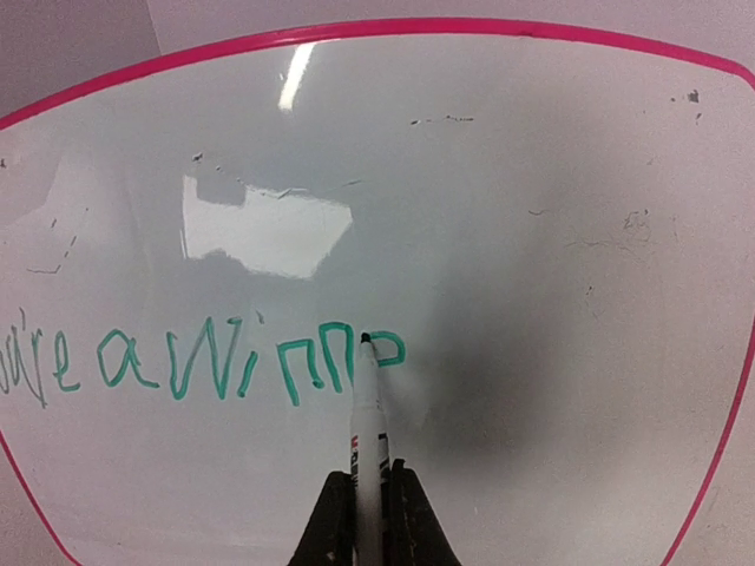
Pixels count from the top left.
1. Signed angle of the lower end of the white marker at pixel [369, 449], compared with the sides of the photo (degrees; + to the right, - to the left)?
2
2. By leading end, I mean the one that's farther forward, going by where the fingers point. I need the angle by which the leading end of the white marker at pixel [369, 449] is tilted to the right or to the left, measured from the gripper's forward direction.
Left by 1 deg.
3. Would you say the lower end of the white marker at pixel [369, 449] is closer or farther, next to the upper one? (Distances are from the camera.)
Closer.
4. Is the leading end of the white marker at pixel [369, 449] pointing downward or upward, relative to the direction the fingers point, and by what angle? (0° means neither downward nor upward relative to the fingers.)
Down by 5 deg.
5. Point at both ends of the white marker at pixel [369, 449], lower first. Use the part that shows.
[374, 565] and [365, 333]
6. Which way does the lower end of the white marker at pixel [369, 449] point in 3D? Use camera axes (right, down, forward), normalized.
x=0.04, y=0.36, z=-0.93
